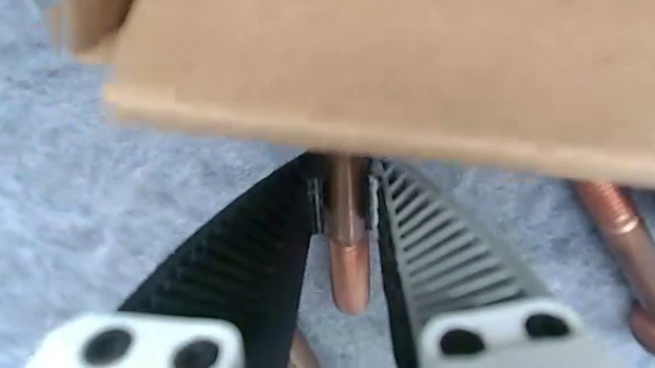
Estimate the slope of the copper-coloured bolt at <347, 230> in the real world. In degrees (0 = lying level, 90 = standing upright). 3 degrees
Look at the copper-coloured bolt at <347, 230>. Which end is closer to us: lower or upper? upper
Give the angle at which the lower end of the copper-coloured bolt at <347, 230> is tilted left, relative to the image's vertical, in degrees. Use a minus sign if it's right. -2
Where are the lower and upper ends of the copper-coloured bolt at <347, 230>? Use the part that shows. <350, 313> and <345, 154>
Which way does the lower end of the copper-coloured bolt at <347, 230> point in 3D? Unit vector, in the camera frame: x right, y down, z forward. [0.05, 0.79, 0.61]
